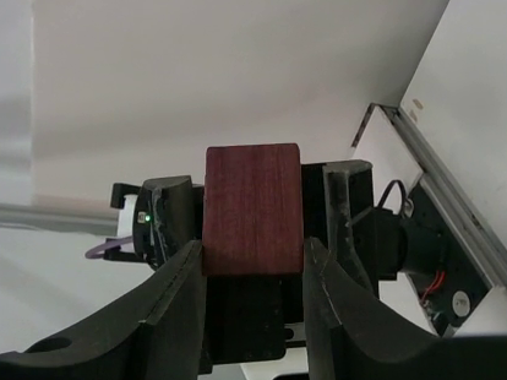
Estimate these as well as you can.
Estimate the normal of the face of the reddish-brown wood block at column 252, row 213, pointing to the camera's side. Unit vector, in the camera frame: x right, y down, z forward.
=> (-0.05, -0.35, -0.94)
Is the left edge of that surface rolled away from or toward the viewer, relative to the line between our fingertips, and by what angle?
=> 0 degrees.
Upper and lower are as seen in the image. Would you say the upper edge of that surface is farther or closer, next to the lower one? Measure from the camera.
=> Farther.
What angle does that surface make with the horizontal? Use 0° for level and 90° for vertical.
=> 71 degrees.
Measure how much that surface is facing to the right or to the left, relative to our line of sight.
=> Left by 3 degrees.
